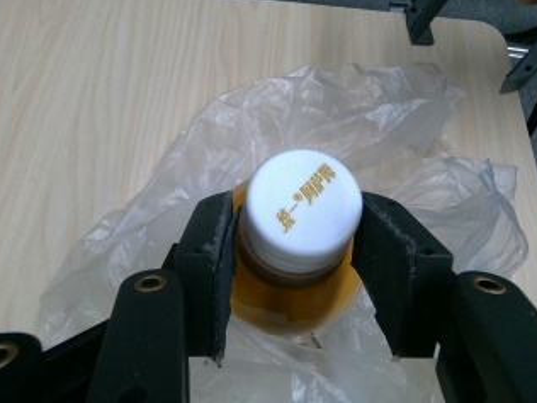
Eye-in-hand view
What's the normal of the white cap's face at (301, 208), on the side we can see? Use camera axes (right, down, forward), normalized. x=0.10, y=-0.34, z=-0.93
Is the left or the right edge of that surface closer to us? The left edge
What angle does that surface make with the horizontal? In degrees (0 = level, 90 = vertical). 3°
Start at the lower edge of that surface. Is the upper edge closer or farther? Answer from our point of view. Farther
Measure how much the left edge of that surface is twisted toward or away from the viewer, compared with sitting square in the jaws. Toward the viewer by 5°
